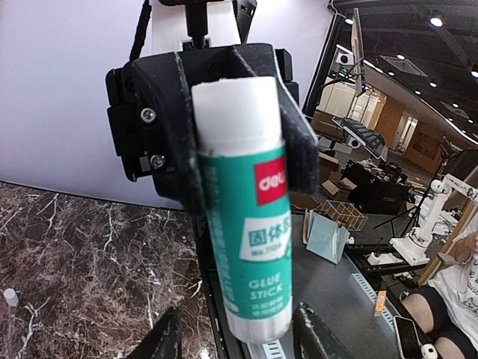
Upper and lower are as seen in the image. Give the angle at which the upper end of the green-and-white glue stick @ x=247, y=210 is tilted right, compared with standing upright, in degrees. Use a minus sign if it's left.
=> -23
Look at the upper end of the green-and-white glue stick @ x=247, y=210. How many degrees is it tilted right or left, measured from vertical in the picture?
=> 5° left
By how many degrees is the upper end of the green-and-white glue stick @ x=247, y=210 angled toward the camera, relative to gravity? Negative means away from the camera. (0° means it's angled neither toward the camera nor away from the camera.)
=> -1
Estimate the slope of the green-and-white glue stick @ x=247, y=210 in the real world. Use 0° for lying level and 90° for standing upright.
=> 67°
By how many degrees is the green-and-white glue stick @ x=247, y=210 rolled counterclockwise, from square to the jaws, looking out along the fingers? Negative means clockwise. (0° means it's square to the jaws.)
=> 5
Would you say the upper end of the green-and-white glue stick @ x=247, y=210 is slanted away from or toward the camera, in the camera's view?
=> toward the camera
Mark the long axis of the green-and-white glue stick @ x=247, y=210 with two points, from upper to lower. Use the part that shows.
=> x=234, y=78 and x=258, y=343
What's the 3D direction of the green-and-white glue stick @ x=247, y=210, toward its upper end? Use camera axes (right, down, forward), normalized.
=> [-0.10, -0.95, -0.30]
